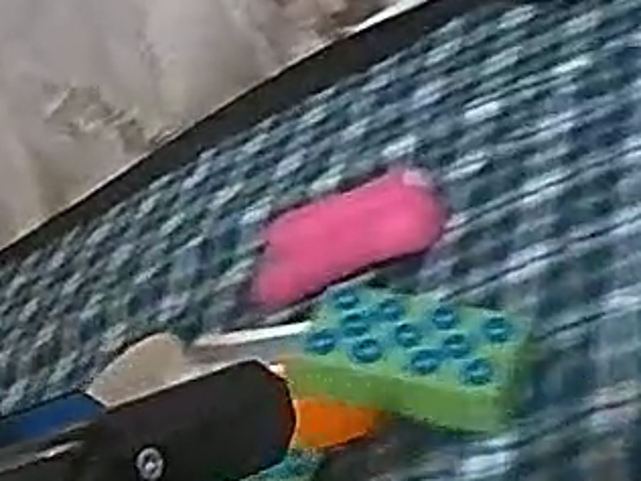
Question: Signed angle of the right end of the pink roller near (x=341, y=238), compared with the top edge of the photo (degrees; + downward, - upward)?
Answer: -25

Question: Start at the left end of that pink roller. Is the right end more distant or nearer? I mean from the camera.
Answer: Nearer

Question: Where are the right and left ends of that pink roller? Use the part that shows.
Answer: (x=439, y=193) and (x=245, y=284)

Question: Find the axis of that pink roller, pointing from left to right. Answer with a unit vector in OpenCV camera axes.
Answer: [0.77, -0.34, -0.54]

